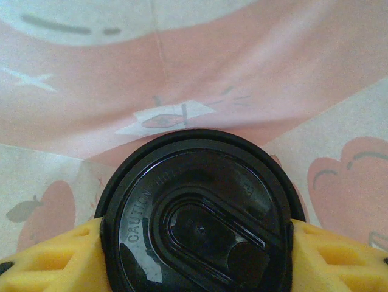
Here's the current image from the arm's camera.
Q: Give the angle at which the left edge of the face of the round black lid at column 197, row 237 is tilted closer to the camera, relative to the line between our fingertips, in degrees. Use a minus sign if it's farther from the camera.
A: -1
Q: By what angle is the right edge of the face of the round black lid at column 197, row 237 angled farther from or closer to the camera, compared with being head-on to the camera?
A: Closer by 1 deg.
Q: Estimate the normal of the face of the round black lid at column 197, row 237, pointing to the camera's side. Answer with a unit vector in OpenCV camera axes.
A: (-0.04, -0.31, -0.95)
